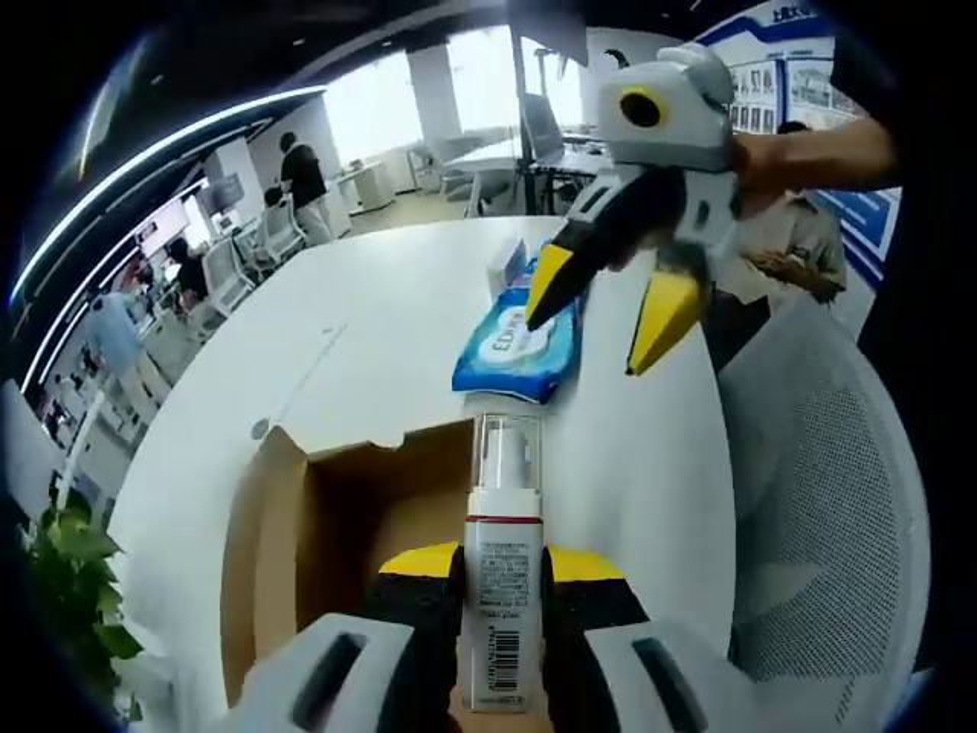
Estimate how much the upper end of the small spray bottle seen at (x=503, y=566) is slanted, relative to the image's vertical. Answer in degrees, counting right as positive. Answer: 2
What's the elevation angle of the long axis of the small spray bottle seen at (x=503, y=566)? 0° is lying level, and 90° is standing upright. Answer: 13°
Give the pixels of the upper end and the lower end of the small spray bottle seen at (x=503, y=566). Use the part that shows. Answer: (x=508, y=416) and (x=498, y=712)
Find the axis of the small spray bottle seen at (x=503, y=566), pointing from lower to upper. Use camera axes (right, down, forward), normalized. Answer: x=0.05, y=-0.85, z=0.53
